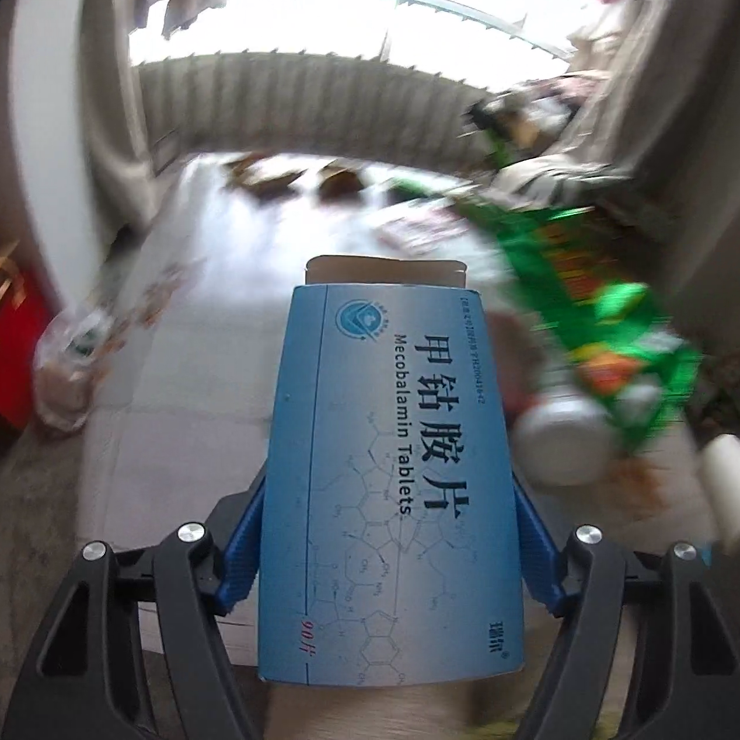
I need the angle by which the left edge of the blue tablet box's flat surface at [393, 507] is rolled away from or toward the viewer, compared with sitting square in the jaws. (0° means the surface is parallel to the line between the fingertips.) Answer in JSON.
{"direction": "toward", "degrees": 4}

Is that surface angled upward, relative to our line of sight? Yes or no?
Yes

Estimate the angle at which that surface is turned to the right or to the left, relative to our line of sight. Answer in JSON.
{"direction": "right", "degrees": 6}

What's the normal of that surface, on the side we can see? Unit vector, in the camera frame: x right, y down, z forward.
[0.05, -0.56, -0.83]

